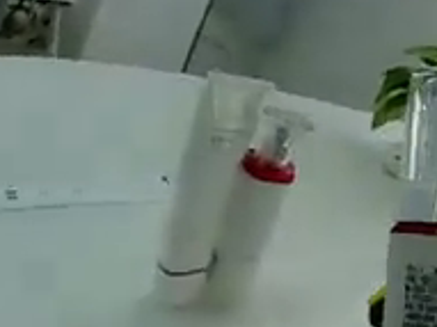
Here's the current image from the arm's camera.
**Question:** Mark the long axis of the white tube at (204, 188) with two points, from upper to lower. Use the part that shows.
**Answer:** (244, 74) and (173, 306)

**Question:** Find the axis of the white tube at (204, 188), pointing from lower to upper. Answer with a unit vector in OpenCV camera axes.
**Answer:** [0.29, -0.91, -0.29]

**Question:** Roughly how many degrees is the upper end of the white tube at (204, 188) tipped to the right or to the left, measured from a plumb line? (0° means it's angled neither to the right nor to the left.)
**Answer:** To the left by 1 degree

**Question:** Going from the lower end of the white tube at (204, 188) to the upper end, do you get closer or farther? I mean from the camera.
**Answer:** Closer

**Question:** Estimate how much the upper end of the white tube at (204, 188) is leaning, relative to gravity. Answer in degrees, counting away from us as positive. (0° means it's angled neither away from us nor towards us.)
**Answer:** 3

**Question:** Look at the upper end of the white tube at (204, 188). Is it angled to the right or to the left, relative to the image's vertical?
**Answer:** To the right

